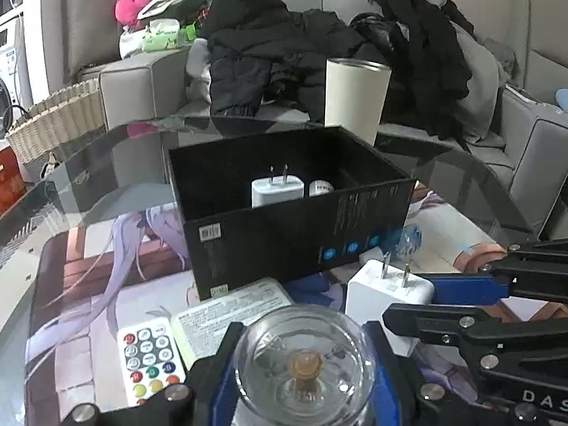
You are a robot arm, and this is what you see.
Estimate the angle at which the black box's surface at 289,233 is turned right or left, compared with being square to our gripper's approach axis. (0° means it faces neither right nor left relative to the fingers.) 28° right.
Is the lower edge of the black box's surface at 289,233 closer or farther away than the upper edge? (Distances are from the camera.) Farther away.
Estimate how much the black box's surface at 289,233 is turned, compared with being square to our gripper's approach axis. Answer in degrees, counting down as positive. 26
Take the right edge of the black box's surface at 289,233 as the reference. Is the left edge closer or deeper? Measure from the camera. Closer.
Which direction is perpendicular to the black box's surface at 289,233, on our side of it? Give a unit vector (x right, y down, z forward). [0.39, 0.51, -0.77]
